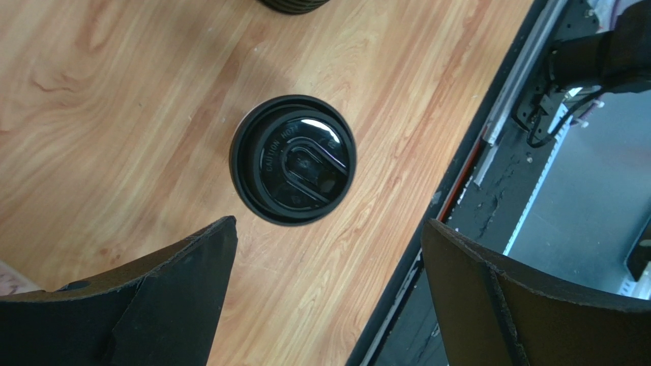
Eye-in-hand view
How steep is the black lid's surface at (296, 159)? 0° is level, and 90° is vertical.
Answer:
4°
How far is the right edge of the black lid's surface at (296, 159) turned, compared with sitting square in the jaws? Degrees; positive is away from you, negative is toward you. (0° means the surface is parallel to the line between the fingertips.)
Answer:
26
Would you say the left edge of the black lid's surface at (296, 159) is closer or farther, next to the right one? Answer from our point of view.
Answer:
Closer
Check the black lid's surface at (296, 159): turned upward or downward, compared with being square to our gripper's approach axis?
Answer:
Up
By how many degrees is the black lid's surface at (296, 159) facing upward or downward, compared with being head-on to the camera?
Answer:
7° down
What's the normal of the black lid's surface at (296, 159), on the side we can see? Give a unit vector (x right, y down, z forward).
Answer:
(0.43, 0.18, -0.89)
